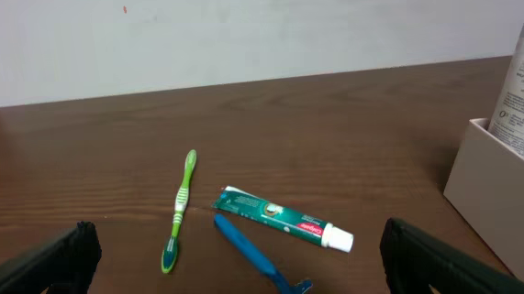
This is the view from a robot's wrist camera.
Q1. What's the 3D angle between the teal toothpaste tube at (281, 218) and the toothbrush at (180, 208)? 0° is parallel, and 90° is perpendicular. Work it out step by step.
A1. Ends: right (352, 245); left (217, 193)
Axis, left to right (right, down, forward): [0.86, 0.22, -0.46]
Other ends: upper (193, 149); lower (165, 273)
Other axis, lower to upper: [-0.06, -0.59, 0.80]
Result: 57 degrees.

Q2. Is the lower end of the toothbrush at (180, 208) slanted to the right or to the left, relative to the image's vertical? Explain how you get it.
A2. Ends: lower (165, 273); upper (193, 149)
Result: Left.

